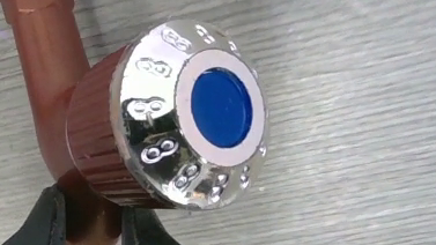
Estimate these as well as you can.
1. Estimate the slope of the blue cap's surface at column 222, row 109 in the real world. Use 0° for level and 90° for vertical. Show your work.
Normal (right, down, forward): [0.63, -0.10, -0.77]
Up: [0.10, 0.14, -0.98]
Result: 36 degrees
